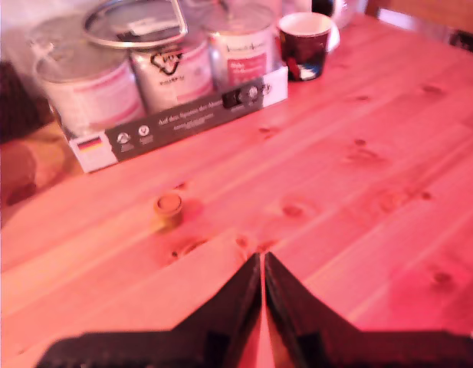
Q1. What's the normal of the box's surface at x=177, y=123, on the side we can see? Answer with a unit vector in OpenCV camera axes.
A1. x=0.48, y=0.62, z=-0.63

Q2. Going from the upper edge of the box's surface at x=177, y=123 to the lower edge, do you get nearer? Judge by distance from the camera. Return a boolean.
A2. False

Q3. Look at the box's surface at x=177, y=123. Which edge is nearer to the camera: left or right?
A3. Left

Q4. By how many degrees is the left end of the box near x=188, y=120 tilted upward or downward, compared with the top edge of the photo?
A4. Down by 20°

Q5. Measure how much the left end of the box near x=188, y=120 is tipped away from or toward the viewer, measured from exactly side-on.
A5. Toward by 14°

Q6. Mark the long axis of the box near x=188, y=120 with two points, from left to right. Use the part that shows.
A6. x=77, y=161 and x=291, y=82

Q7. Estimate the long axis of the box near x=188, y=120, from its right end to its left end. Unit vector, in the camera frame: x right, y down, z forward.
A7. x=-0.87, y=0.40, z=-0.28

